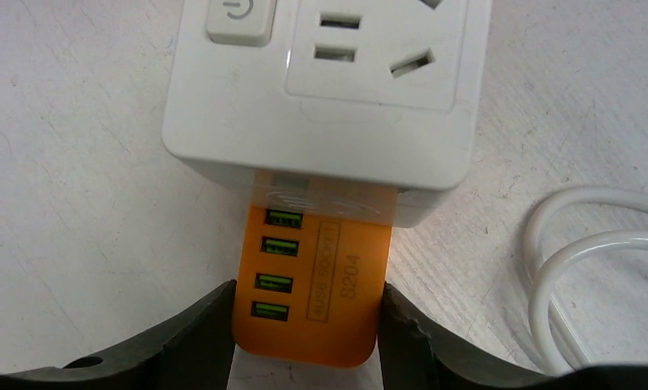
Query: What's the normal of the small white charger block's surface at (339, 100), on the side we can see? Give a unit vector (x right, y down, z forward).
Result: x=-0.07, y=-0.14, z=-0.99
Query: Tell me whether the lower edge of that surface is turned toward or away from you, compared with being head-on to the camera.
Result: toward
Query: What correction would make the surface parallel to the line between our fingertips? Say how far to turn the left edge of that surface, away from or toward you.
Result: turn it toward me by 4 deg
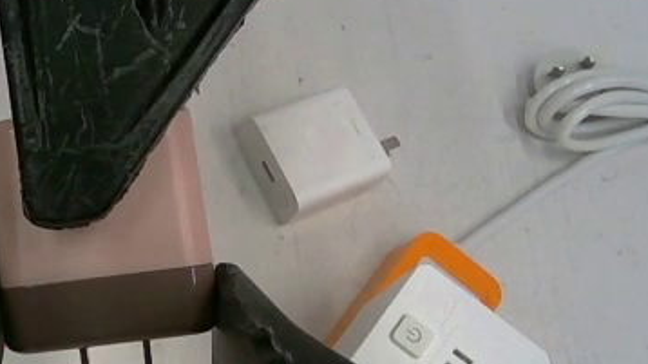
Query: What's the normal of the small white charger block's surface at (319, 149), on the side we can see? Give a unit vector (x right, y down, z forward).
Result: x=0.34, y=-0.39, z=-0.86
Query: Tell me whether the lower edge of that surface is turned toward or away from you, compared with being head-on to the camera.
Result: toward
